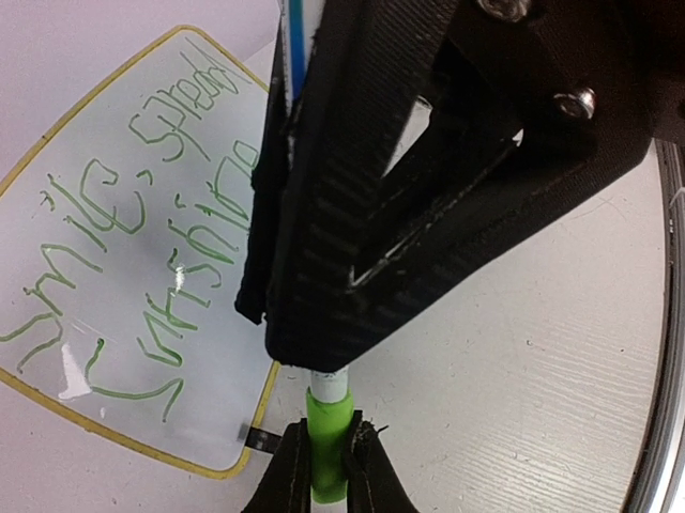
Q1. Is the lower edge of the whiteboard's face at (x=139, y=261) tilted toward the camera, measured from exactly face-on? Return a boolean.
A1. True

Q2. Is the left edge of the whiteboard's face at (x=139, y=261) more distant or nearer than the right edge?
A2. Nearer.

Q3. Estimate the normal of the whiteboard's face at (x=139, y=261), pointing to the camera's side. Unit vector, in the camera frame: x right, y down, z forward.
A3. [0.71, -0.24, -0.66]

